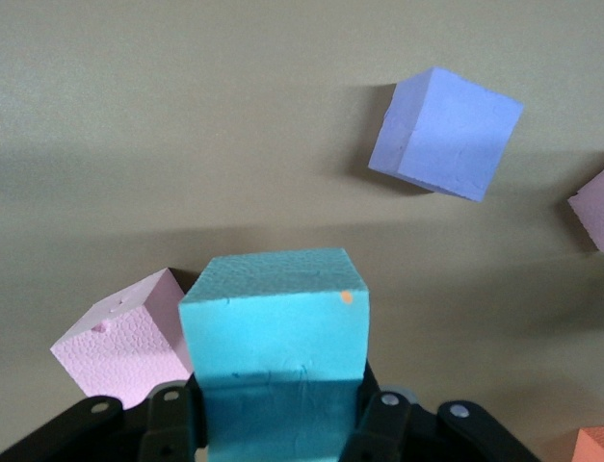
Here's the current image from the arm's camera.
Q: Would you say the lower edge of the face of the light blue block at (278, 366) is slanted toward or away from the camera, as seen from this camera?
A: away
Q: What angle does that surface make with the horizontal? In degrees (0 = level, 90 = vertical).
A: 5 degrees
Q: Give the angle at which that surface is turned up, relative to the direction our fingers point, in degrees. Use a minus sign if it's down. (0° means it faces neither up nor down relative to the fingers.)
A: -7
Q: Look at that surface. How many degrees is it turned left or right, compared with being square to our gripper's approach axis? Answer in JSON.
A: {"direction": "right", "degrees": 3}
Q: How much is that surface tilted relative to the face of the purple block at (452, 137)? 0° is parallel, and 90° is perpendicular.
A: 5 degrees
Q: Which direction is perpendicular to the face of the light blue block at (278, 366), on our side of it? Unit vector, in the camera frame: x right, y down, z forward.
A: x=0.04, y=0.19, z=-0.98
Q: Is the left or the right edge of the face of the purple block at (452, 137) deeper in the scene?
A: the right edge
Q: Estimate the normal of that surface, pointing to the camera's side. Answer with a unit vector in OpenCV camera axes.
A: x=0.10, y=0.24, z=-0.97
